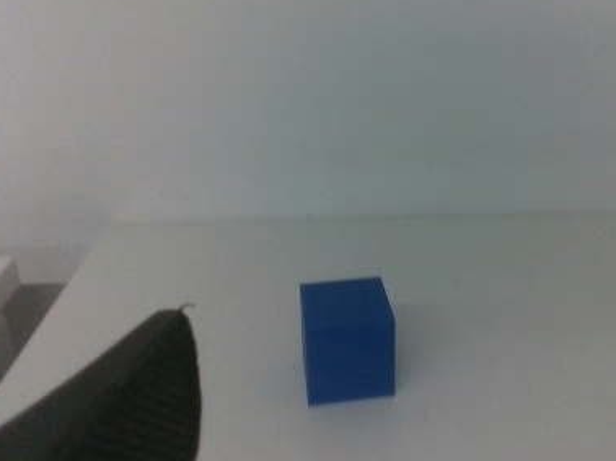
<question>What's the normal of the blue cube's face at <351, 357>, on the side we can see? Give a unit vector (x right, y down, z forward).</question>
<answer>(0.09, 0.50, -0.86)</answer>
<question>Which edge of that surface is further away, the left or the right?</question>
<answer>right</answer>
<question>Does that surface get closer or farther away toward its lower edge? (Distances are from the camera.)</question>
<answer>farther away</answer>
